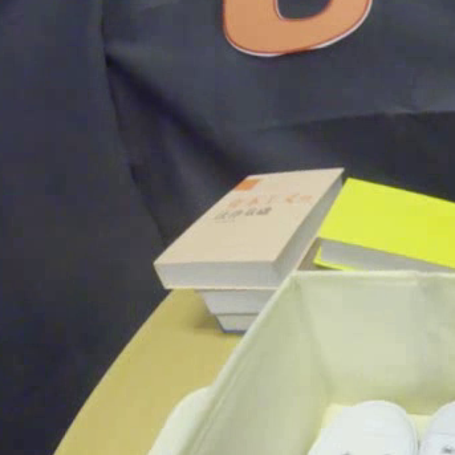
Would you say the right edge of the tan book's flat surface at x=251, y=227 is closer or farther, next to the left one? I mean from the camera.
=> Closer
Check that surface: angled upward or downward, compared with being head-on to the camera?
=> Up
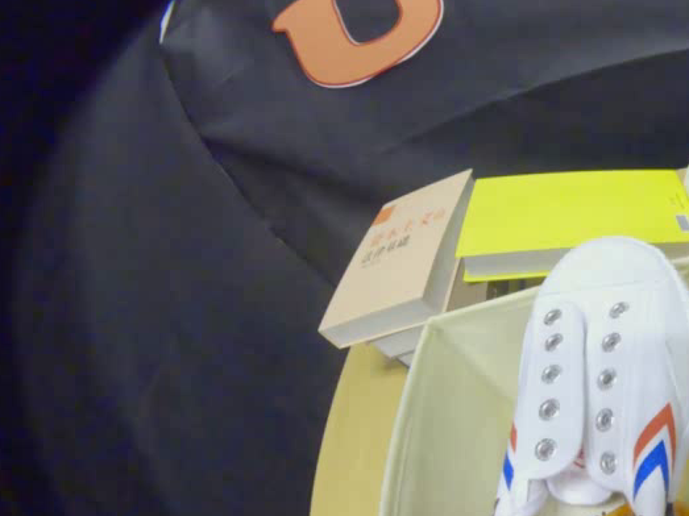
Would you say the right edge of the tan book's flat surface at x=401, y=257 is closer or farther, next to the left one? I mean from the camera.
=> Closer
